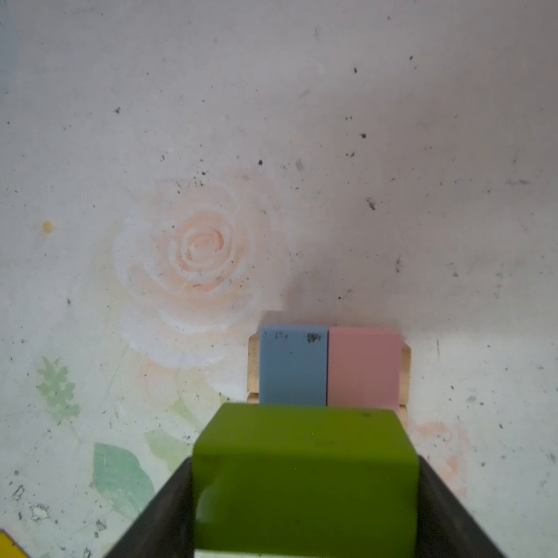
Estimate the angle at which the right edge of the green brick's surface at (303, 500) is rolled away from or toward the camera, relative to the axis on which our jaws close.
toward by 3 degrees
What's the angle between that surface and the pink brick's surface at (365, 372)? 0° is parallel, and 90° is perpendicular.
8 degrees
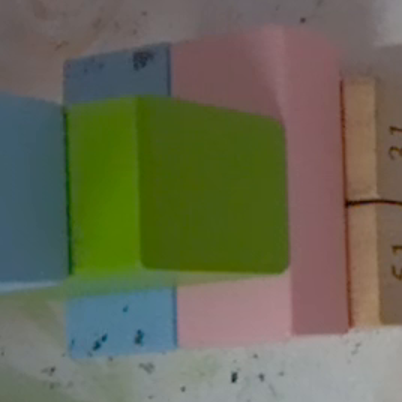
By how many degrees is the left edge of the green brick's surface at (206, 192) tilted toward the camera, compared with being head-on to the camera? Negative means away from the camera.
41
